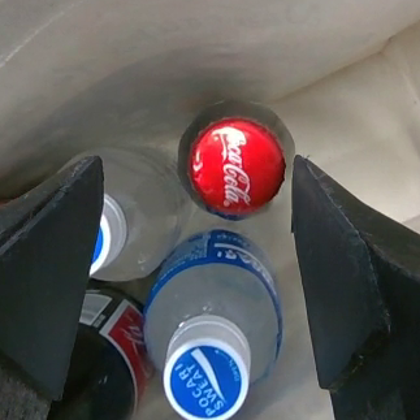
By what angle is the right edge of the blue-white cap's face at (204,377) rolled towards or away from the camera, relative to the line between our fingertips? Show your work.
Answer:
Normal (right, down, forward): x=-0.05, y=0.12, z=-0.99
Line between the fingertips: x=1.00, y=0.00, z=-0.02
Result: 2° towards the camera
